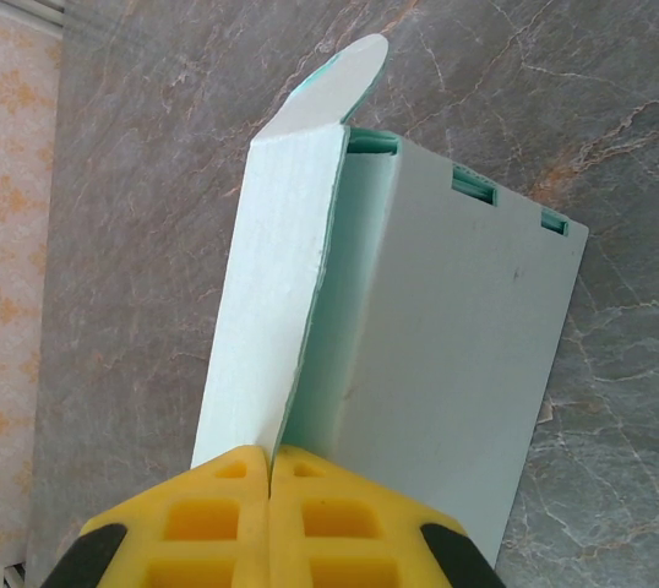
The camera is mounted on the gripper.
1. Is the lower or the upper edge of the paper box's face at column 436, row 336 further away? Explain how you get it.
Normal (right, down, forward): [0.70, 0.23, -0.67]
Result: the lower edge
